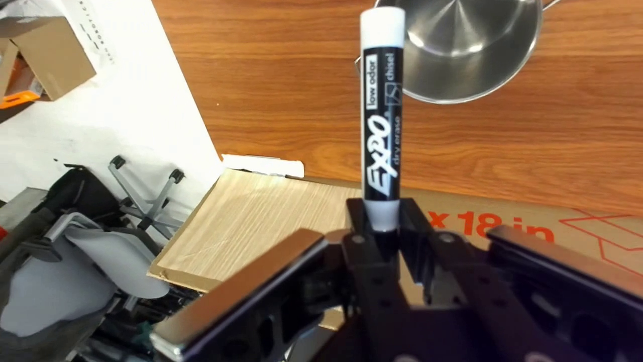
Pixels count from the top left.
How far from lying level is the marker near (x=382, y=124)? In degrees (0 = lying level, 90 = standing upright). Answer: 29°
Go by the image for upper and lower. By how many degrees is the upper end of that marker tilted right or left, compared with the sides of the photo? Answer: 0°
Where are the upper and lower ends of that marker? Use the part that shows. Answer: (x=382, y=6) and (x=382, y=231)
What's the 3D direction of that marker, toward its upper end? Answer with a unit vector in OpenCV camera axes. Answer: (-0.03, -0.98, -0.22)
